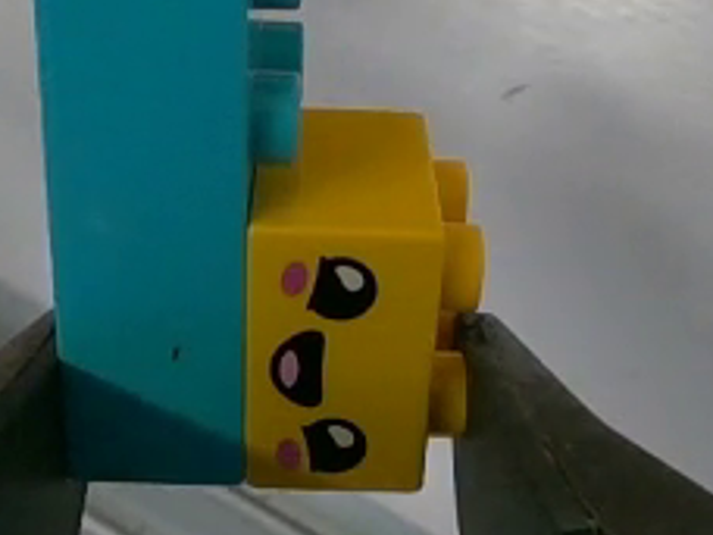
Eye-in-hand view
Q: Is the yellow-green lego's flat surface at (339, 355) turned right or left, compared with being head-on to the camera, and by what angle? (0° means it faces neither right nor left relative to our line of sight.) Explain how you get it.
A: Normal (right, down, forward): (0.05, 0.45, -0.89)
Result: 2° right
